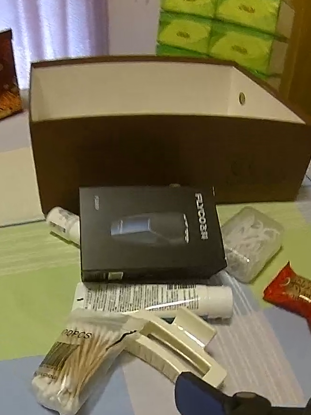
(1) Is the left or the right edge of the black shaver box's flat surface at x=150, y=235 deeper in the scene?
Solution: right
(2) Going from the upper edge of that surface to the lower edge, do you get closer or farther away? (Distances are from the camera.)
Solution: closer
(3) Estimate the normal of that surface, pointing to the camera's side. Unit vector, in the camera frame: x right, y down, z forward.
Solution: (0.15, -0.41, -0.90)
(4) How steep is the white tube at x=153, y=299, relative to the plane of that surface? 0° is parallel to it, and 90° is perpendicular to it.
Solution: 17 deg
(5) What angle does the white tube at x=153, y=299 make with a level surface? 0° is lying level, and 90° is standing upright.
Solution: 13 deg
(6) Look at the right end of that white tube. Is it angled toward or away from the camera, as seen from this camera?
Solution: toward
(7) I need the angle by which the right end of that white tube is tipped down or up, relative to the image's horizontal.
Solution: 1 deg down
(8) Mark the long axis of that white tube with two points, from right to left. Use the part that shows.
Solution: x=233, y=301 and x=73, y=296
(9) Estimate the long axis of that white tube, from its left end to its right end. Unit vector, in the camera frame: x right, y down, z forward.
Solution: (0.99, -0.04, -0.14)
